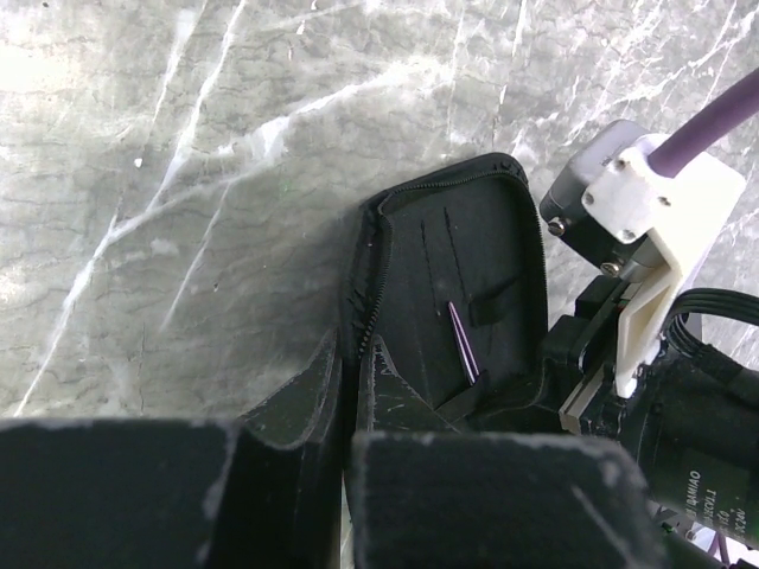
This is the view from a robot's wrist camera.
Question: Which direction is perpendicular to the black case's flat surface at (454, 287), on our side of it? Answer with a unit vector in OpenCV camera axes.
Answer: x=0.54, y=0.20, z=-0.81

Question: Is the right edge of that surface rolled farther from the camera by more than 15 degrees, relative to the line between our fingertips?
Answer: yes

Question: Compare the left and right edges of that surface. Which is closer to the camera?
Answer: left

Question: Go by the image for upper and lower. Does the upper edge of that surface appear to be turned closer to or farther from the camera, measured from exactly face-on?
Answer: closer

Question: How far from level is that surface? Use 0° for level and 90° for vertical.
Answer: 2 degrees

